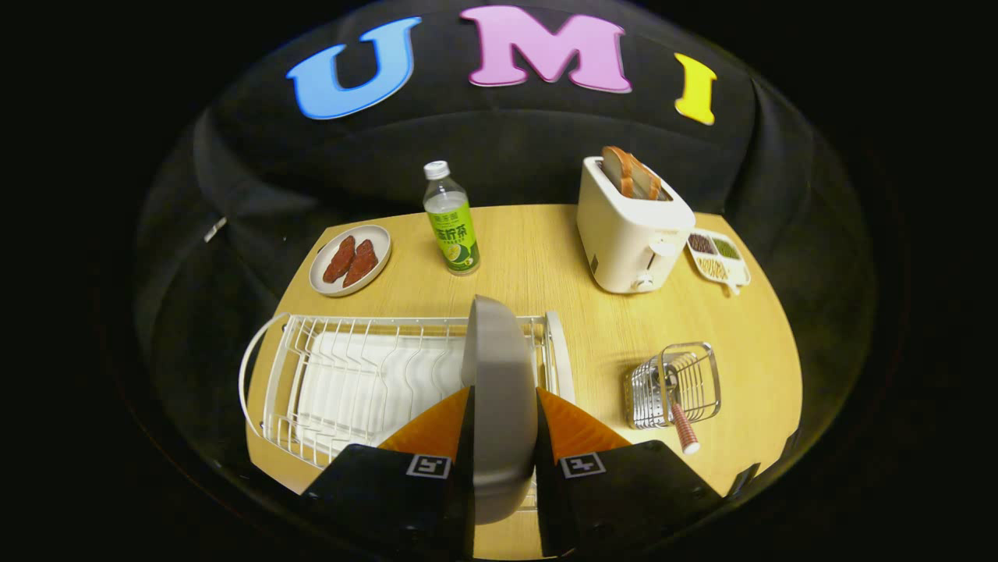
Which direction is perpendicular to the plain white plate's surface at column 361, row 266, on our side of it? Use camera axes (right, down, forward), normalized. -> (-0.06, -0.57, -0.82)
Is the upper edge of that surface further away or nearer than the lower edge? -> Further away
